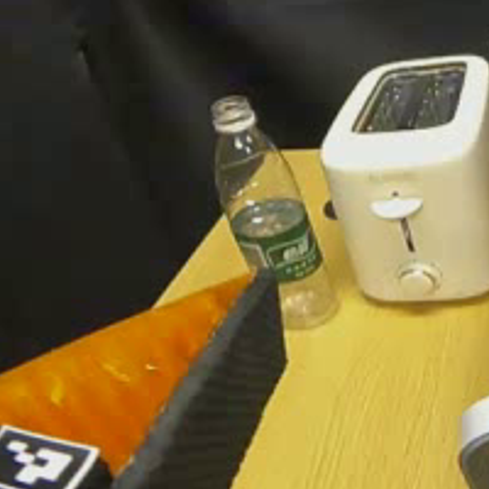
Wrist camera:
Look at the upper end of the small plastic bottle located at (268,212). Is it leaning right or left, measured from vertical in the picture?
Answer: left
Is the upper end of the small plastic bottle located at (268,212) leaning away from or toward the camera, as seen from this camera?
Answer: toward
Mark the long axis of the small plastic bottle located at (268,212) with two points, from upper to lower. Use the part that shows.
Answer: (220,99) and (322,323)
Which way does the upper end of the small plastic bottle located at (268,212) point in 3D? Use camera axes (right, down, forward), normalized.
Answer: [-0.33, -0.84, -0.43]
